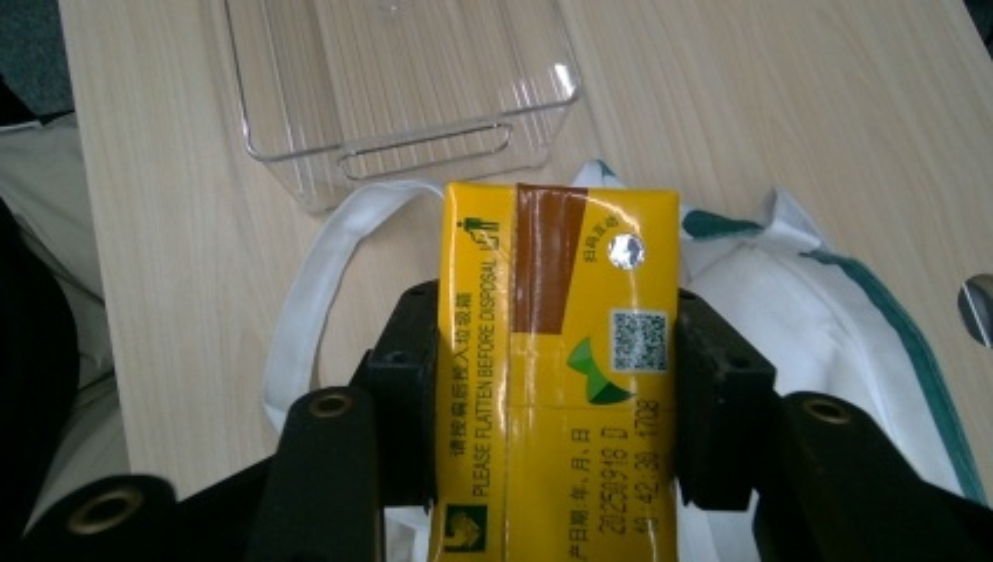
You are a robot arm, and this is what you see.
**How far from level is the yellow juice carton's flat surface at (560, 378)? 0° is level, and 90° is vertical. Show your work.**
Normal (right, down, forward): [0.07, -0.11, -0.99]
Up: [0.10, -0.20, -0.97]
Result: 5 degrees

